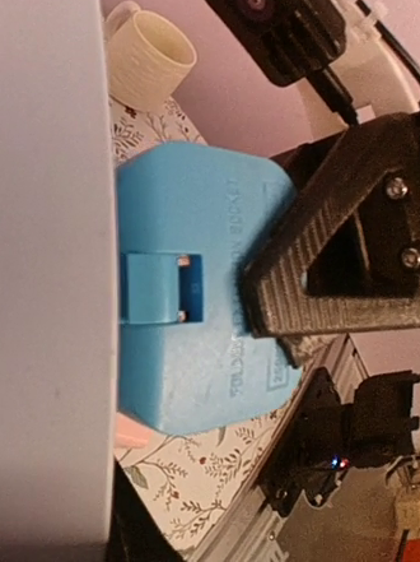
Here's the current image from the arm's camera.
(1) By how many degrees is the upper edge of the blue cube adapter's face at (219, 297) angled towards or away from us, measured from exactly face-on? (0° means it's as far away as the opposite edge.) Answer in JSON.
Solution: {"direction": "away", "degrees": 2}
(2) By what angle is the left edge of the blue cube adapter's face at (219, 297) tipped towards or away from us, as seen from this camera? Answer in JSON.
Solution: {"direction": "towards", "degrees": 41}
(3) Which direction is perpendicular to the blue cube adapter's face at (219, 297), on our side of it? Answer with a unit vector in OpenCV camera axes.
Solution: [0.64, -0.06, -0.77]
